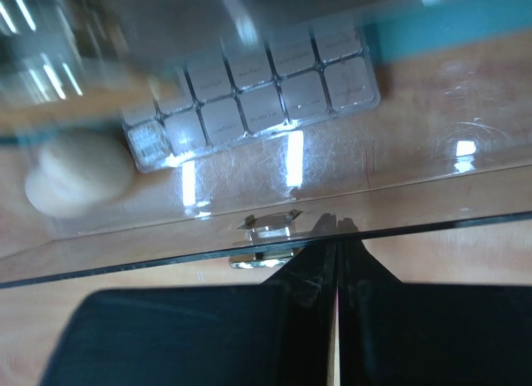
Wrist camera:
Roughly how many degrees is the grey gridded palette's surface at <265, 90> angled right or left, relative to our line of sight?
16° left
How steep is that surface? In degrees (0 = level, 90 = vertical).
6°
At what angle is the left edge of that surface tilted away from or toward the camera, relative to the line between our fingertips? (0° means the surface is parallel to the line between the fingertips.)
4° away
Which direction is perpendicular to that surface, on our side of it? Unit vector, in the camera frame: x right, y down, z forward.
[-0.28, 0.27, -0.92]
